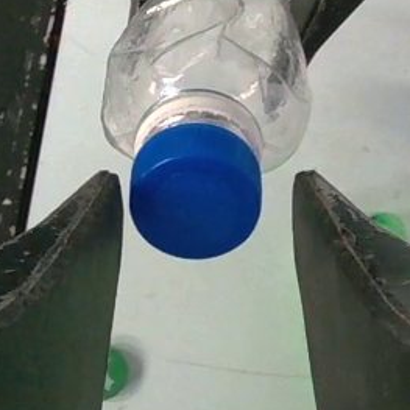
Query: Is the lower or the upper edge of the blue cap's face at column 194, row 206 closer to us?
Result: upper
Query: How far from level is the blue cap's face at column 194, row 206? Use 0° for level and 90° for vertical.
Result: 43°
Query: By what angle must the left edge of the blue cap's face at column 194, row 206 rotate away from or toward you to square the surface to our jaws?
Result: turn it toward me by 1°
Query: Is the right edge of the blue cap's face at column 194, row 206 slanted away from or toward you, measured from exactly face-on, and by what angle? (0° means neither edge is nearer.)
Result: toward by 3°
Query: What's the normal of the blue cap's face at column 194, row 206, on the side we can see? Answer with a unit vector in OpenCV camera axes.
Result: (-0.03, 0.54, -0.84)
